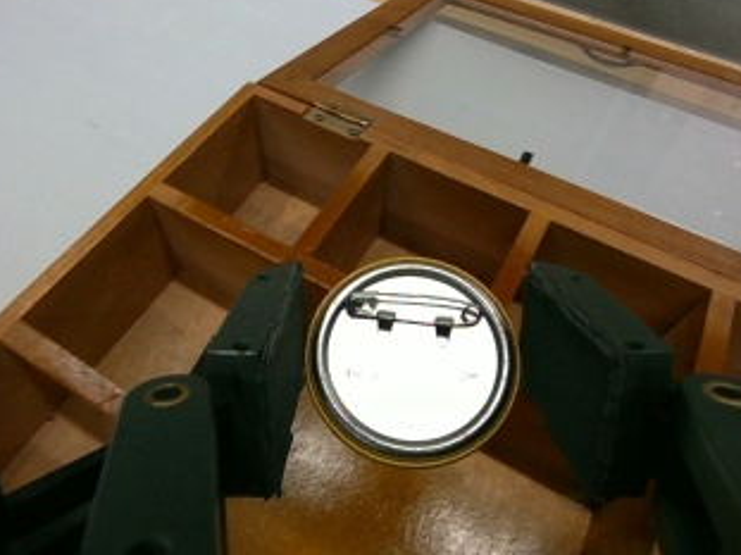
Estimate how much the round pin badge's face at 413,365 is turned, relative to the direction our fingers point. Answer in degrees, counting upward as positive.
43
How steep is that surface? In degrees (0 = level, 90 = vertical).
7°
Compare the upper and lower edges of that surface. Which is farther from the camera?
upper
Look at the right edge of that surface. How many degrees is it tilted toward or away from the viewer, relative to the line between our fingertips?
2° toward
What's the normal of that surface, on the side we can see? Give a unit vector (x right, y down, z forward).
[-0.02, -0.41, -0.91]
